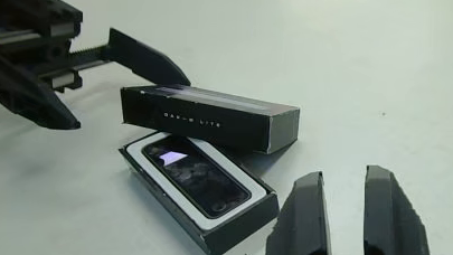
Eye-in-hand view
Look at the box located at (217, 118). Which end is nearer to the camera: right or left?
the right end
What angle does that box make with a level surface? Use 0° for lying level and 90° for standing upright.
4 degrees
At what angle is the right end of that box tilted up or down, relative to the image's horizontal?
11 degrees down
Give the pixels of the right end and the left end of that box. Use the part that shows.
(297, 134) and (120, 99)
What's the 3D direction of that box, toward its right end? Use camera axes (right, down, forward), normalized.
x=0.89, y=0.16, z=-0.43
